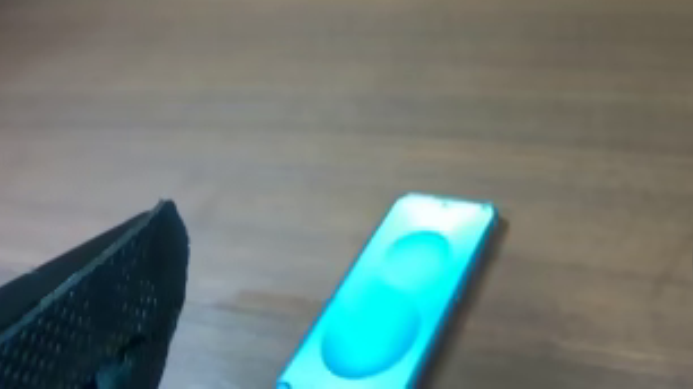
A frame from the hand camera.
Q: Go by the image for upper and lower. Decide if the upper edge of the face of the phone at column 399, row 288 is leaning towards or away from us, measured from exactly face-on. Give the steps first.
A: Normal (right, down, forward): x=-0.31, y=-0.74, z=-0.59
Result: Away.
